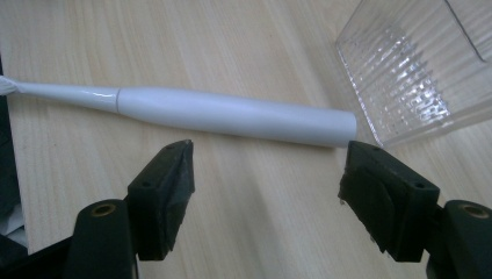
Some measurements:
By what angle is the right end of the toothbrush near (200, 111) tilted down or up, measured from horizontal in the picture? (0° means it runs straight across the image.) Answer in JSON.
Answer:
{"direction": "down", "degrees": 8}
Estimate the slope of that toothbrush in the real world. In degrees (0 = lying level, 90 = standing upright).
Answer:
2°
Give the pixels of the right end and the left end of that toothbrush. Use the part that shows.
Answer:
(355, 132) and (0, 84)
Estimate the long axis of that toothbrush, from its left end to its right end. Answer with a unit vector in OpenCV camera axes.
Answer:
x=0.99, y=0.12, z=0.11
